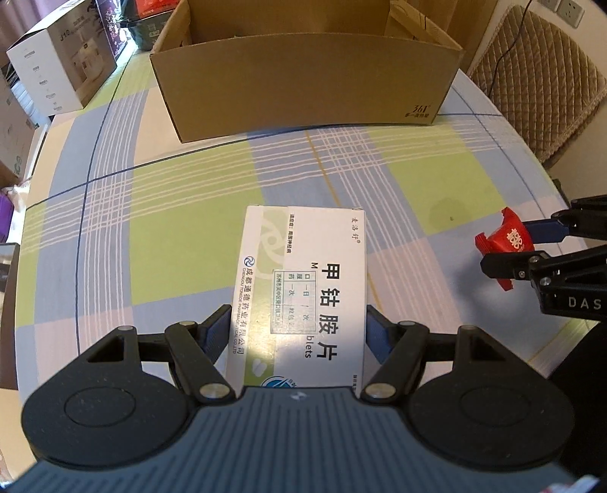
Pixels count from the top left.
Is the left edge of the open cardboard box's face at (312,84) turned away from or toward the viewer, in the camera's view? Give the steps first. Normal (right, down, forward): (0.17, 0.92, -0.36)
Result: toward
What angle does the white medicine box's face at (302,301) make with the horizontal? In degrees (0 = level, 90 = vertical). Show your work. Normal (right, down, forward): (-0.02, -0.36, -0.93)
Up: (0.06, -0.40, -0.92)
Result: 5 degrees
